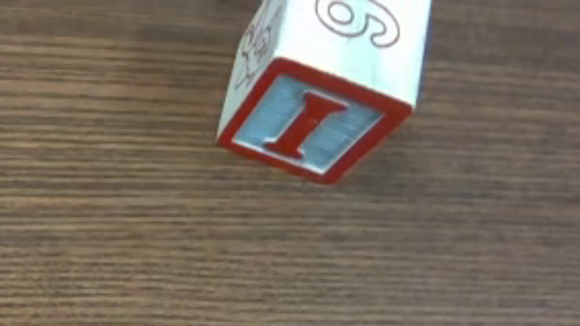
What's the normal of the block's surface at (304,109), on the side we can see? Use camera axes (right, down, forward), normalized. x=-0.13, y=0.78, z=-0.61
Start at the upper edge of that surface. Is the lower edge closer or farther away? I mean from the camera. Farther away
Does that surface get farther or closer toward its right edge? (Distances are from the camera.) Closer
